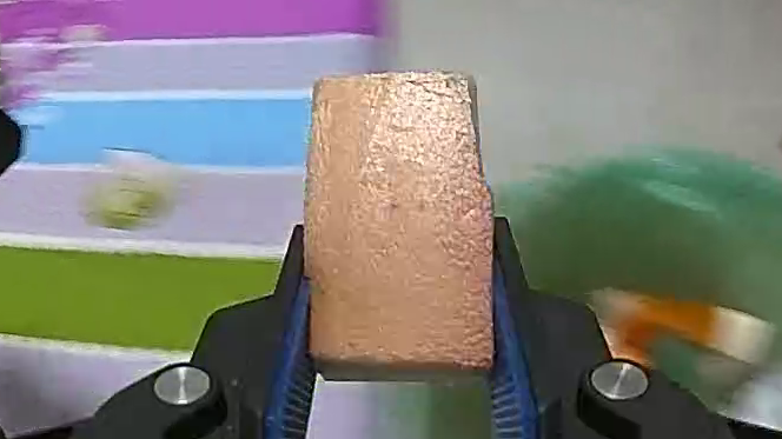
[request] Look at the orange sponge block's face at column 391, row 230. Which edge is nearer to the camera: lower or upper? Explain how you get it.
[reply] Normal (right, down, forward): [-0.12, -0.36, -0.92]
Result: lower
